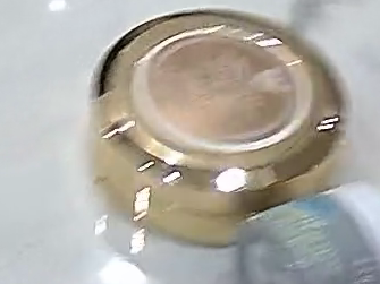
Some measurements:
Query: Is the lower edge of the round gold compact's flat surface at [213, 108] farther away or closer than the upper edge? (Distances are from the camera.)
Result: closer
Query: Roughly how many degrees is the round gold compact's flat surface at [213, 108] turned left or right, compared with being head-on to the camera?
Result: right by 9°
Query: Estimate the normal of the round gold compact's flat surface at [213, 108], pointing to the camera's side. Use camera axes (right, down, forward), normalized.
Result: x=0.09, y=-0.64, z=-0.76
